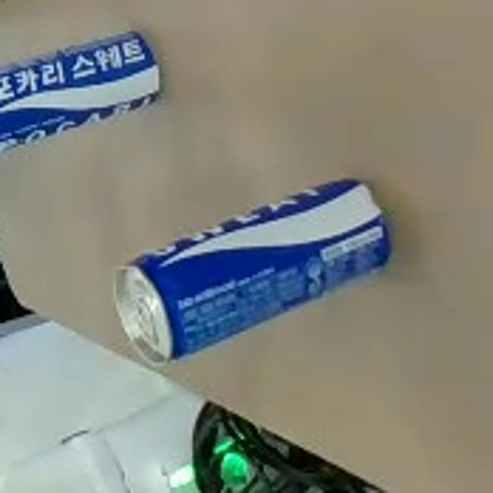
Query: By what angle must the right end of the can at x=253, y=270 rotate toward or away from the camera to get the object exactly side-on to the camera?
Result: turn it toward the camera by 26 degrees
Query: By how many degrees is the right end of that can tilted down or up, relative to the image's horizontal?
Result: up by 25 degrees
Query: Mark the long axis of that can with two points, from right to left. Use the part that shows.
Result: x=380, y=210 and x=125, y=329
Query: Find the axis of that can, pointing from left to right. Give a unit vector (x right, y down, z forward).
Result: (0.82, -0.37, 0.44)
